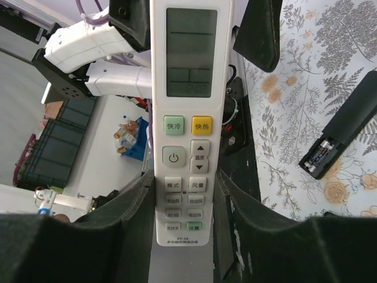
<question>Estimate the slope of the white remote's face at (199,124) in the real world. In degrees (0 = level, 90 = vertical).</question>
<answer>78 degrees.</answer>
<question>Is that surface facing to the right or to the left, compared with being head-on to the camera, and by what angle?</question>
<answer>4 degrees to the right.</answer>
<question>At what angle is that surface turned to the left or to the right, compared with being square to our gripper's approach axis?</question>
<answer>2 degrees to the right.</answer>
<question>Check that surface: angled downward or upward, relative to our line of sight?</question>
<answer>Downward.</answer>
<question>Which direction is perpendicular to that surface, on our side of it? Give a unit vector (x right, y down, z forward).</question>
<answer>x=0.03, y=0.43, z=-0.90</answer>
